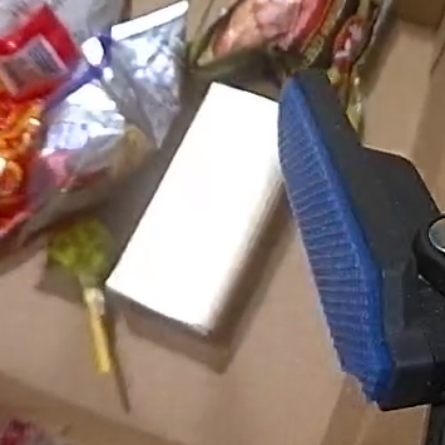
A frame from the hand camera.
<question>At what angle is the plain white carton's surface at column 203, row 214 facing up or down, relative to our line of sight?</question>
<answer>14° up</answer>
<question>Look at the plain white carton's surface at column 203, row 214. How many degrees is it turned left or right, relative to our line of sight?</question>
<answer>0°</answer>
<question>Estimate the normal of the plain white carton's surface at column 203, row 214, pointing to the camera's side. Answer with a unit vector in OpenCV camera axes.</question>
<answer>x=0.02, y=-0.24, z=-0.97</answer>
